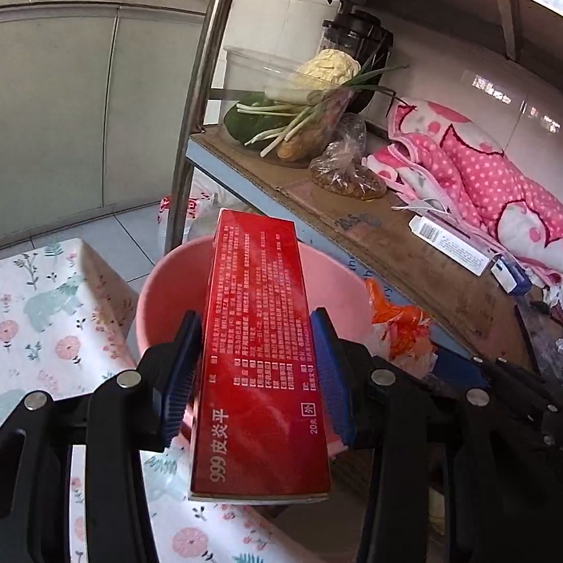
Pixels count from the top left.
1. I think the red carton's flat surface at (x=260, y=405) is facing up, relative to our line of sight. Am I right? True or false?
true
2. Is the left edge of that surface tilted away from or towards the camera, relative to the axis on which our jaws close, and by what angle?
12° towards
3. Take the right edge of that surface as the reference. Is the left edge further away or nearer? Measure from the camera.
nearer
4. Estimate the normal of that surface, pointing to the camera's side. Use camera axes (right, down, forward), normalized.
x=0.27, y=-0.64, z=-0.72
